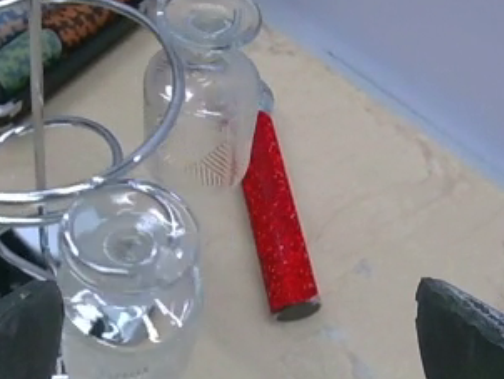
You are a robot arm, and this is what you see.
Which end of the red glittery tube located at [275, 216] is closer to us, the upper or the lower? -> lower
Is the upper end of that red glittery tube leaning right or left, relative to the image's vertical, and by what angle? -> 11° left
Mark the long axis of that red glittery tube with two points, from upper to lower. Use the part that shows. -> [255, 113] and [296, 319]
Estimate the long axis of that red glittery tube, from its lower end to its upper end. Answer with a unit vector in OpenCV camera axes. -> x=-0.15, y=-0.84, z=0.53
